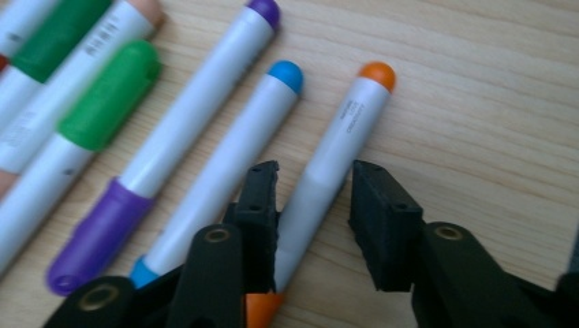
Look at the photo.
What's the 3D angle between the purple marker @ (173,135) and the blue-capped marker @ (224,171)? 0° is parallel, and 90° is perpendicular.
1°

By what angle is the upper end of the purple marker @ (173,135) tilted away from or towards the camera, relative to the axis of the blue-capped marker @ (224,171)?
towards by 1°

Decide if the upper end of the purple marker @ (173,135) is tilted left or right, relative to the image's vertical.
right

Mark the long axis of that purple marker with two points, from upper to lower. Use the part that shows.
(273,2) and (57,293)

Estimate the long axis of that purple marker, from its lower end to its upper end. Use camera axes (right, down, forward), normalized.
[0.58, -0.81, 0.05]

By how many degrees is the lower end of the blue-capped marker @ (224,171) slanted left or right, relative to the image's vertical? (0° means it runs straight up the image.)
left by 35°

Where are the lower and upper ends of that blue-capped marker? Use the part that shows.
(142,288) and (297,66)

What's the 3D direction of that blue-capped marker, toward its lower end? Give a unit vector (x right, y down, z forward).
[-0.57, 0.82, -0.06]

